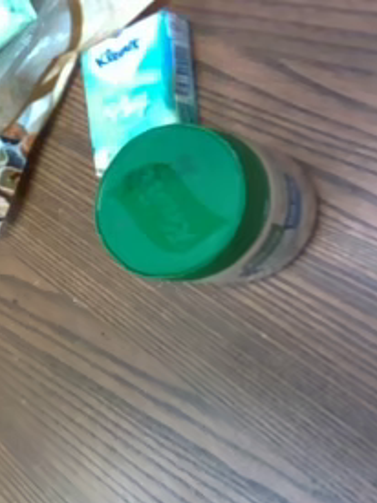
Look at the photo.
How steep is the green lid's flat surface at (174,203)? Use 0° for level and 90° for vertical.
1 deg.
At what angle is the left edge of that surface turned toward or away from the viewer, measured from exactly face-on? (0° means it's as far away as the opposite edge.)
26 deg away from the viewer.
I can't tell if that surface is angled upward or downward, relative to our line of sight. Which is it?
Upward.
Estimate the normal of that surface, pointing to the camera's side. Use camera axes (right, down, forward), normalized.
x=-0.42, y=-0.09, z=-0.90
